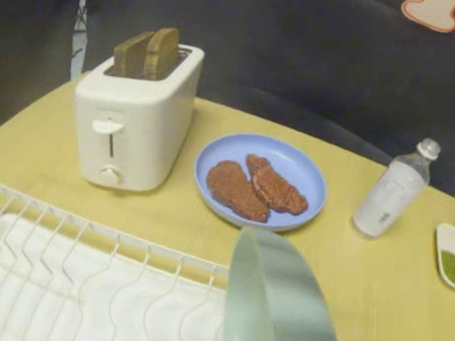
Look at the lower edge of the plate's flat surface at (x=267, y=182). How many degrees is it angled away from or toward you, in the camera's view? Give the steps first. Normal (right, down, forward): [0.14, -0.75, -0.65]
Result: 48 deg toward
